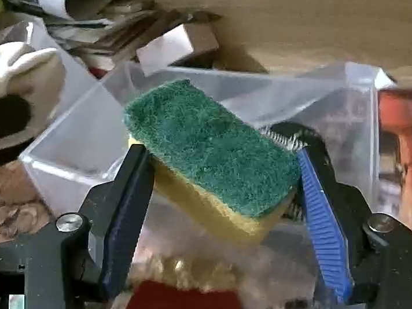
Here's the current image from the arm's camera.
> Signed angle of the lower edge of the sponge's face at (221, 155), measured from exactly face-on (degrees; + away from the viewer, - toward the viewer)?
-34
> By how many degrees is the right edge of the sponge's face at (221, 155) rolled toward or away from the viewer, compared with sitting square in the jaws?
Away by 2°.
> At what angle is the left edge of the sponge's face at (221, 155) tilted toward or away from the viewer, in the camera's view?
Toward by 3°.
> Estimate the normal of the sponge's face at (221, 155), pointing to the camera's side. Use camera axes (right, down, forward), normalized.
x=0.00, y=-0.56, z=-0.83
